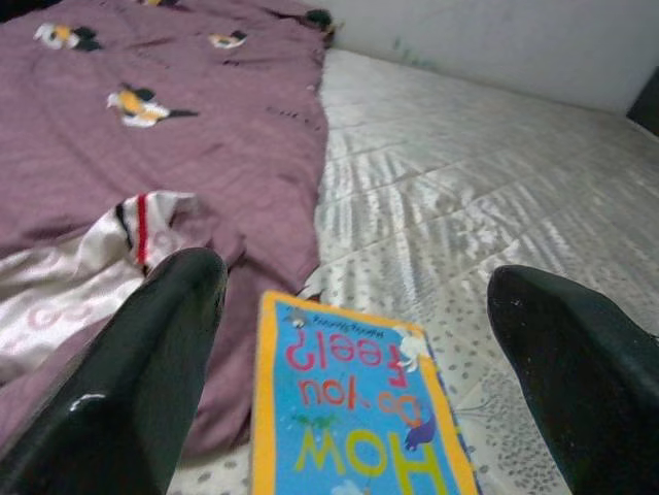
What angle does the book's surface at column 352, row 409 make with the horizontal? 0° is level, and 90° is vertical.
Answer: 9 deg.
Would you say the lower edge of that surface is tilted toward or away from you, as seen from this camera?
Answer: Toward.
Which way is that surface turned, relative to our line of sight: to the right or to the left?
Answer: Right.
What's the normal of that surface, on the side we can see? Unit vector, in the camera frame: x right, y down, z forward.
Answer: [0.38, -0.75, -0.54]
